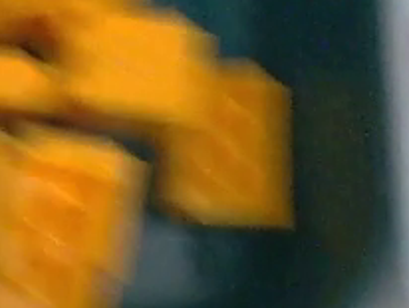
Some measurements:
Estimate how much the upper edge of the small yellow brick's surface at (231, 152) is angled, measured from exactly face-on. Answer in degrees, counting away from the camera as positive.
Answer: 11
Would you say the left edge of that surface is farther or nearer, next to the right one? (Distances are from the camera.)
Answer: nearer
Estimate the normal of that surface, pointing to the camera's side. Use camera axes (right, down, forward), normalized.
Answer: [0.41, -0.18, -0.89]
